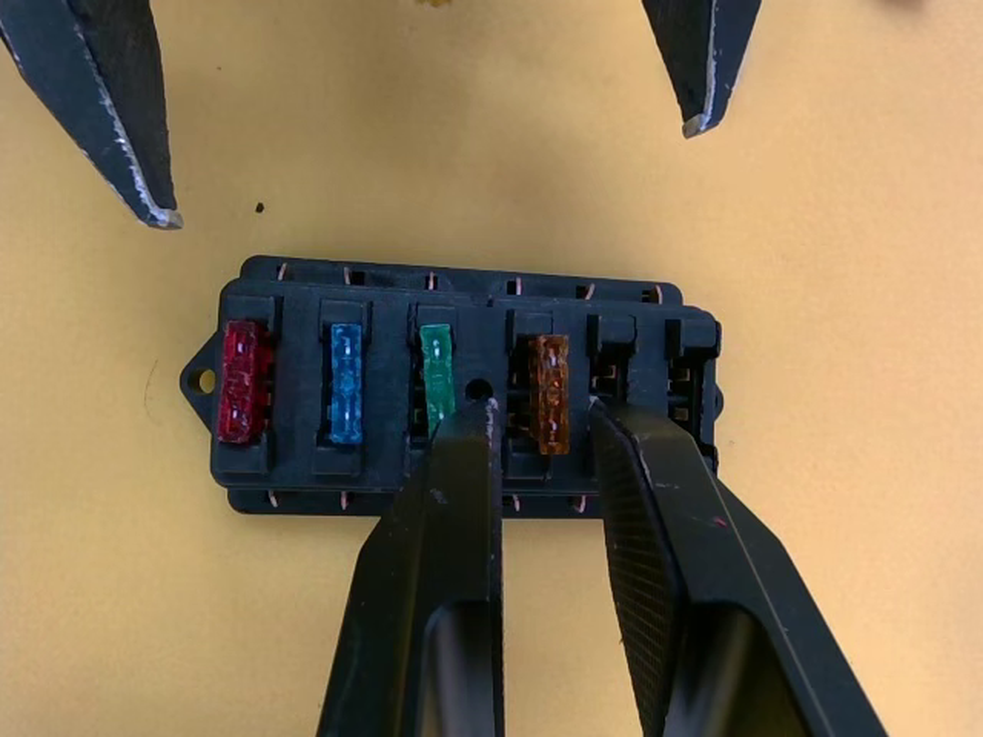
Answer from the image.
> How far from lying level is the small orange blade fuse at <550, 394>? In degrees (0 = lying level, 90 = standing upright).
8 deg
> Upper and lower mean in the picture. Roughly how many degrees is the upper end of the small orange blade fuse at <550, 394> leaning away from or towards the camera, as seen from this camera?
away by 6 deg
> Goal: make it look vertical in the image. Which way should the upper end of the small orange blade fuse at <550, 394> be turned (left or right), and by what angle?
turn it right by 1 deg
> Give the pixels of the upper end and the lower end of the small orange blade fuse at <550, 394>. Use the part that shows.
<548, 335> and <551, 454>
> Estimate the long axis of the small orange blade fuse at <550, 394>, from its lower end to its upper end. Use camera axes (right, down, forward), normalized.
x=0.00, y=-0.99, z=0.15
